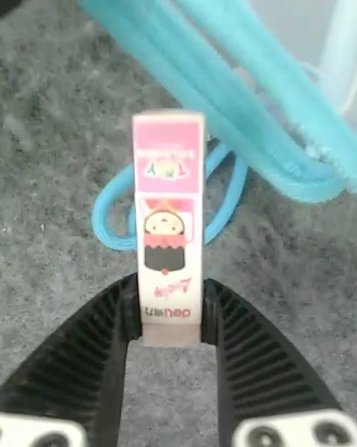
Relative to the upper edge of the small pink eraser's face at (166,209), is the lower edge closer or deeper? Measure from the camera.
Deeper
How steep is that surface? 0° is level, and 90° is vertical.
16°
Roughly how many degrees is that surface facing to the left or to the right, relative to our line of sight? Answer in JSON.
{"direction": "left", "degrees": 7}
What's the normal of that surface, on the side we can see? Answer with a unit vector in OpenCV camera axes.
[-0.09, 0.38, -0.92]
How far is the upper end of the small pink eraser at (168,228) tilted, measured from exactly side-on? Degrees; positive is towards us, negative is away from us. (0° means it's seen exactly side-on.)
25
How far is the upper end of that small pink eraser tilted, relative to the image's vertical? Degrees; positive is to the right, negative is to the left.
-2
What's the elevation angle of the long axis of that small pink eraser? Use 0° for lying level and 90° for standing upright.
14°
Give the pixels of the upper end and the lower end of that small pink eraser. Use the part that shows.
(165,110) and (172,346)
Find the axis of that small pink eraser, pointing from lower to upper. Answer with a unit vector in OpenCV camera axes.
[-0.02, -0.93, -0.38]
